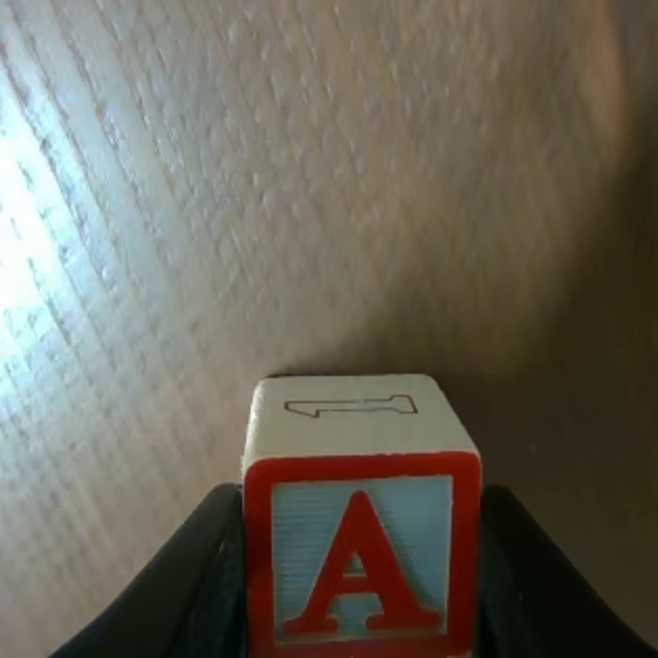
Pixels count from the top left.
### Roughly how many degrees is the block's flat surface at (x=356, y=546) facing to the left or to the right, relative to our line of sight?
6° to the right

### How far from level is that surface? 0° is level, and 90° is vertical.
4°

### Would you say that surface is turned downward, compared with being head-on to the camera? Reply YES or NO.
YES

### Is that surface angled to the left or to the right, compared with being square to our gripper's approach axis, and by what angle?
5° to the right

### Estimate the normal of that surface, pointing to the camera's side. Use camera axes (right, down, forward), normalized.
(0.04, 0.21, -0.98)

